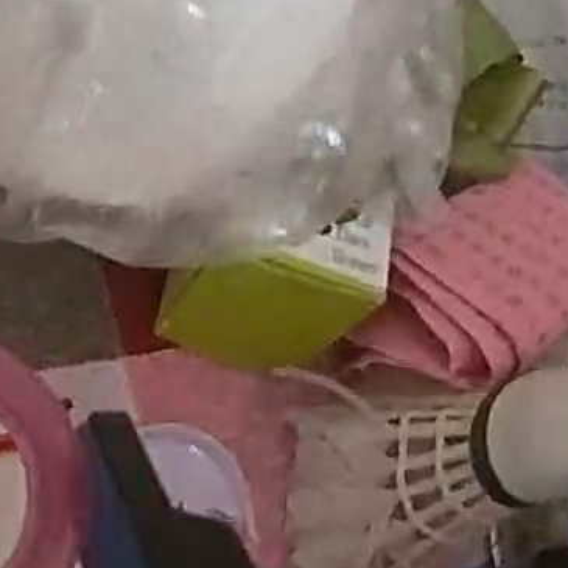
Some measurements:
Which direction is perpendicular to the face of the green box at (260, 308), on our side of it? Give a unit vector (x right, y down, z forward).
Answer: (-0.11, 0.86, -0.50)
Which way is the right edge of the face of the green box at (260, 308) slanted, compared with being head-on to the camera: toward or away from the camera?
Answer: toward
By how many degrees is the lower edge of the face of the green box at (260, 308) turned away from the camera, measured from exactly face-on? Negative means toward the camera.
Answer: 61
